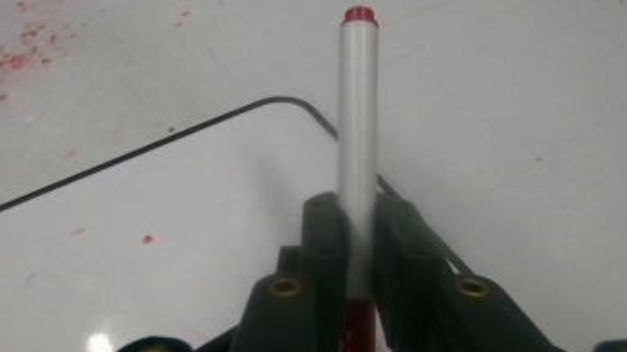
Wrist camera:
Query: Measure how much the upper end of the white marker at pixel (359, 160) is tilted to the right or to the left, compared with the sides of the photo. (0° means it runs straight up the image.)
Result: 1° left
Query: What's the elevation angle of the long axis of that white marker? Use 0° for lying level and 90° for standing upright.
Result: 41°
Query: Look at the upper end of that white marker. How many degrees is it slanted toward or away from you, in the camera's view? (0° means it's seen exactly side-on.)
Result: 3° away
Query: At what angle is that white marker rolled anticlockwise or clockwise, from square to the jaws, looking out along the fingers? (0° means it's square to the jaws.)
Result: 2° anticlockwise
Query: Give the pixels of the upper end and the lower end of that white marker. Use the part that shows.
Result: (355, 7) and (361, 298)
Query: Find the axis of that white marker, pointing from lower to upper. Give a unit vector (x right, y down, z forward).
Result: (-0.03, -1.00, 0.02)
